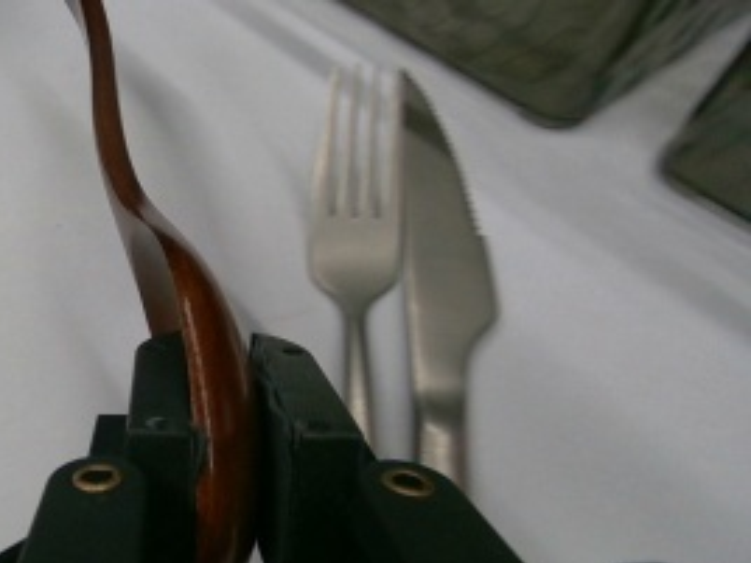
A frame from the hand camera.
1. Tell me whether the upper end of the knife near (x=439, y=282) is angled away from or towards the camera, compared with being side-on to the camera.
away from the camera
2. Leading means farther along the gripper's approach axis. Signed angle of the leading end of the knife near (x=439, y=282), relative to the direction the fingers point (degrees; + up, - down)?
42
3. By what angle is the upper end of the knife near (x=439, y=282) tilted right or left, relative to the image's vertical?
left by 4 degrees
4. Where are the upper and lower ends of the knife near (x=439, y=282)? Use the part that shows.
(x=425, y=72) and (x=452, y=485)
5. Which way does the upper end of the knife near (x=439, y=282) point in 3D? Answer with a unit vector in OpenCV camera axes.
(-0.01, -0.81, 0.59)
